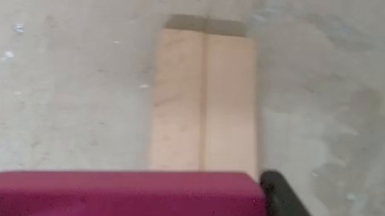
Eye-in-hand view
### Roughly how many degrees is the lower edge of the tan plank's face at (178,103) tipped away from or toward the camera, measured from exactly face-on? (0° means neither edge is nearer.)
toward the camera by 6 degrees

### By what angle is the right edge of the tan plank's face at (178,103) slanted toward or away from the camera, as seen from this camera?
away from the camera by 1 degree

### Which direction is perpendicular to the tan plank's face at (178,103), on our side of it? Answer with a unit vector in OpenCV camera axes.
x=0.05, y=-0.10, z=-0.99

